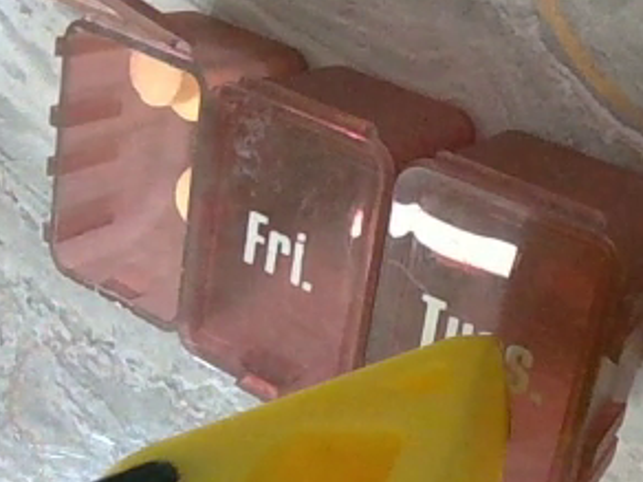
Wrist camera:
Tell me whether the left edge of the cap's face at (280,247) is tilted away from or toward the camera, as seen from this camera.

Away.

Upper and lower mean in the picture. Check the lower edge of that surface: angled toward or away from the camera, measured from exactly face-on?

Away.

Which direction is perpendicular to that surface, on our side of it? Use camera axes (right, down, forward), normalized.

x=-0.64, y=0.29, z=-0.71

